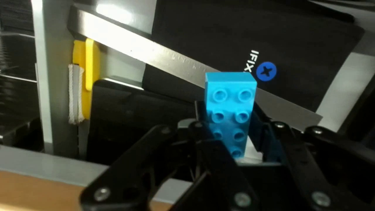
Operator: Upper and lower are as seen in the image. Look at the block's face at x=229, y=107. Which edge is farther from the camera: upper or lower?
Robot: lower
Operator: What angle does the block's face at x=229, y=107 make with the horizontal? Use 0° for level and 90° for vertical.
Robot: 11 deg
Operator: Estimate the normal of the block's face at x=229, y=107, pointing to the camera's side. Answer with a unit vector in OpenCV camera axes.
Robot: [0.02, 0.36, -0.93]
